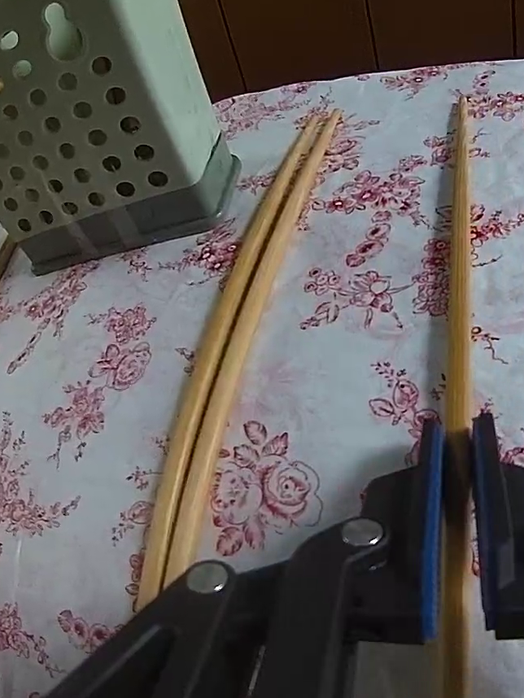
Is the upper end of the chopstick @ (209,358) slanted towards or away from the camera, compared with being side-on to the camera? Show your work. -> Ends: upper (314,116); lower (144,612)
Axis, lower to upper (right, down, forward): [0.25, -0.82, 0.52]
Result: Away.
